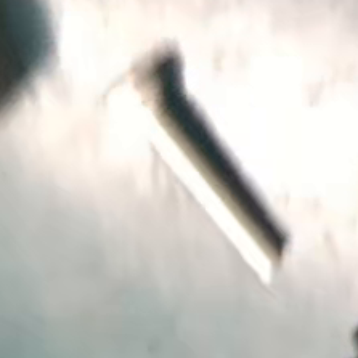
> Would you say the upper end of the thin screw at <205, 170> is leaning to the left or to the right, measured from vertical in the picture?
to the left
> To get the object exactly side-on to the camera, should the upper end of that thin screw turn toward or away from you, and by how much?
turn it away from me by 8°
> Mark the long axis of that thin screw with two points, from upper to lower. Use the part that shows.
<130, 69> and <281, 272>
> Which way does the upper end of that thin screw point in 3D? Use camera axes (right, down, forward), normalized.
x=-0.63, y=-0.77, z=-0.12
